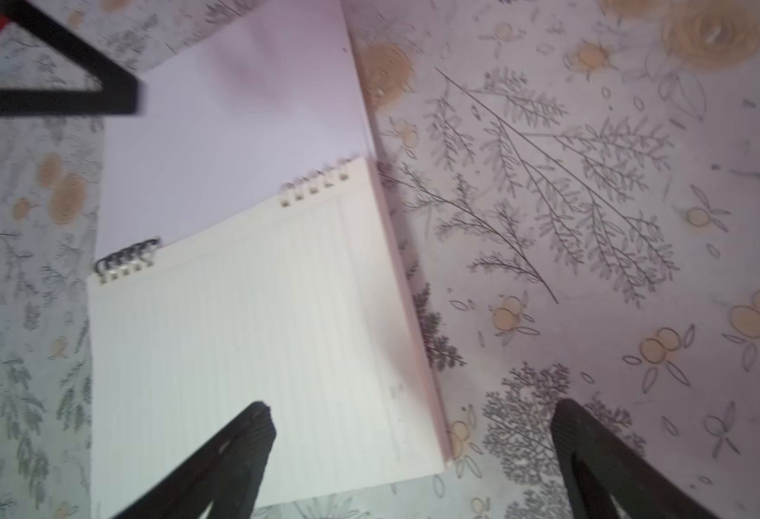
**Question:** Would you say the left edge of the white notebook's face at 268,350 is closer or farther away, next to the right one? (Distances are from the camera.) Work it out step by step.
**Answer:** Normal (right, down, forward): (-0.33, -0.16, -0.93)
Result: farther away

